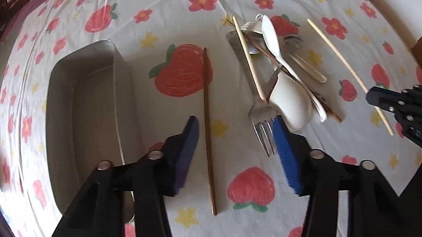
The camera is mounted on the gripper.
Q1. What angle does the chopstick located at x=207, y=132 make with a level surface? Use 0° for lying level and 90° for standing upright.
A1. 0°.

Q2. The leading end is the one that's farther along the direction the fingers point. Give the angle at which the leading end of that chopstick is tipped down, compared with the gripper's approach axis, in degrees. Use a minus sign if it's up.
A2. -46

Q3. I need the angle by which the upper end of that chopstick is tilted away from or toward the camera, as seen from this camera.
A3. Away by 14°.

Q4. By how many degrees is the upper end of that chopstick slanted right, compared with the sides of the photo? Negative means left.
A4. -3

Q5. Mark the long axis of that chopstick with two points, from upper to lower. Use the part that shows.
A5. x=205, y=47 and x=215, y=215

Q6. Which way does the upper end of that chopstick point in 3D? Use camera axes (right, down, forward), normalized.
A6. (-0.05, -0.96, 0.27)

